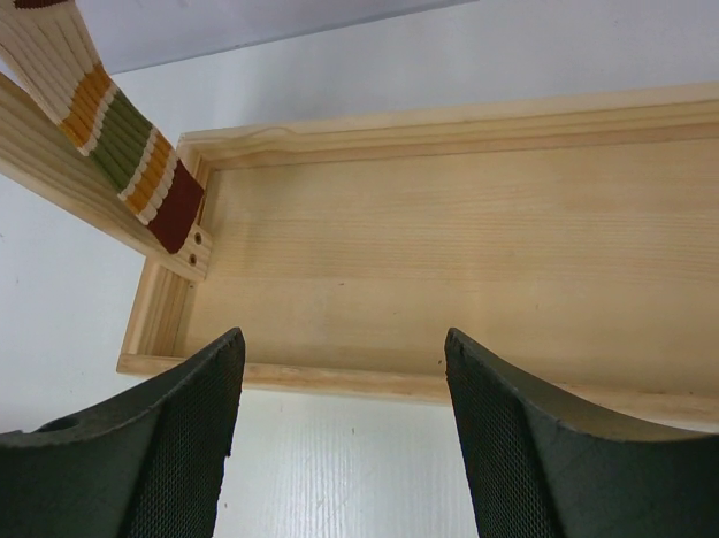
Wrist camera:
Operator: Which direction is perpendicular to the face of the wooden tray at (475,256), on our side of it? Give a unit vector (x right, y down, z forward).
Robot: x=-0.24, y=-0.35, z=-0.91
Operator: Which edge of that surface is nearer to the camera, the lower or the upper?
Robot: lower
